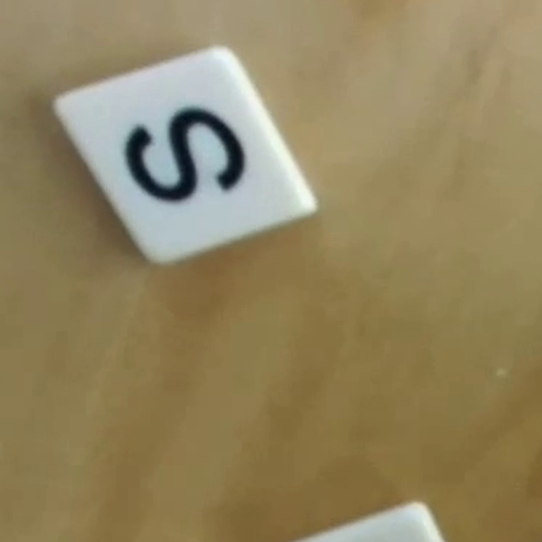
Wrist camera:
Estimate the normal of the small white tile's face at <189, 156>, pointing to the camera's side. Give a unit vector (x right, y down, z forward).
x=-0.21, y=0.07, z=-0.97
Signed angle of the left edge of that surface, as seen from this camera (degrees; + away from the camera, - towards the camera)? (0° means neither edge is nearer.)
15
